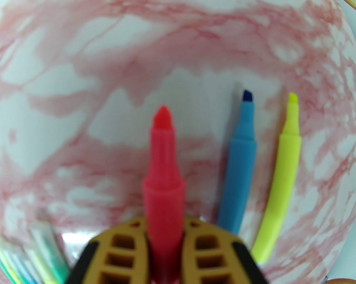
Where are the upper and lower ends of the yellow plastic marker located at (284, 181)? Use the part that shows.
(292, 92) and (255, 263)
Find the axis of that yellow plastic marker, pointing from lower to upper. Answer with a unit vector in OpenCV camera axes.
(0.10, -0.99, -0.07)
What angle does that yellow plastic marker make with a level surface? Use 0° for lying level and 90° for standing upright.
2 degrees
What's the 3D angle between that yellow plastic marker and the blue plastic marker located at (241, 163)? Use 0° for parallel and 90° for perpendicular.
1 degree
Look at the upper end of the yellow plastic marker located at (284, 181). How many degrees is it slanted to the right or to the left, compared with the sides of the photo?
To the right by 12 degrees
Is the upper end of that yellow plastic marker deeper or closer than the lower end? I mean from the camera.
Closer
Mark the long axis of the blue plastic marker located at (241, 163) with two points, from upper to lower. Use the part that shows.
(246, 90) and (227, 233)
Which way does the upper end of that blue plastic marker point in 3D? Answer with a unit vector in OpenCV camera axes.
(0.09, -0.99, -0.05)
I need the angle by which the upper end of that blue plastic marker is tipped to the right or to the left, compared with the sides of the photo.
To the right by 8 degrees
